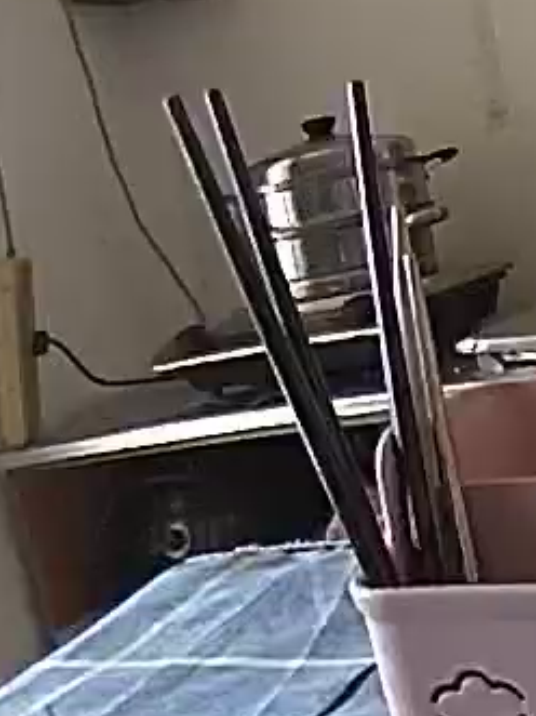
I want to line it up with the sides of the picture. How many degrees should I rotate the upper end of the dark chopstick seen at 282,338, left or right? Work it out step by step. Ends: upper 184,89; lower 385,587
Result: Turn it right by 22 deg.
